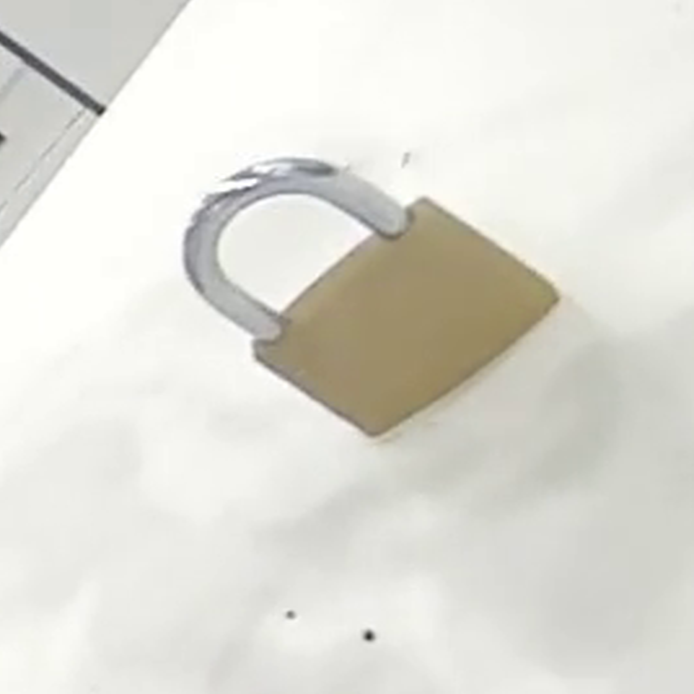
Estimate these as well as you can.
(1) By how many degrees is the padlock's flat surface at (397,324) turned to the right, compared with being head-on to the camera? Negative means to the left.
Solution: 6
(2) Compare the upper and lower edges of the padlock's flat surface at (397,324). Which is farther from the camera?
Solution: lower
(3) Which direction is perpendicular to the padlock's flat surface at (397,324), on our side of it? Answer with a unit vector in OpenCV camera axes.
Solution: [0.06, 0.47, -0.88]
